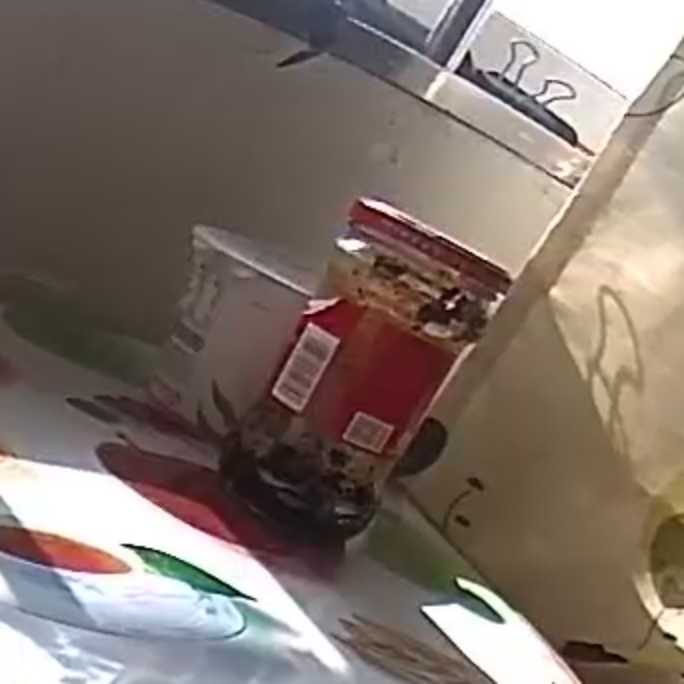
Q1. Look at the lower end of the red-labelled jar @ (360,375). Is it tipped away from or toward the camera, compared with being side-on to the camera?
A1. away

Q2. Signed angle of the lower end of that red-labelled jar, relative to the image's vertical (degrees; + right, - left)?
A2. -27

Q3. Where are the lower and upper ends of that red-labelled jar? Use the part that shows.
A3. (285,524) and (435,228)

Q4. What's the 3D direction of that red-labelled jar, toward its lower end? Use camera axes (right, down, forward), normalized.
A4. [-0.43, 0.89, 0.14]

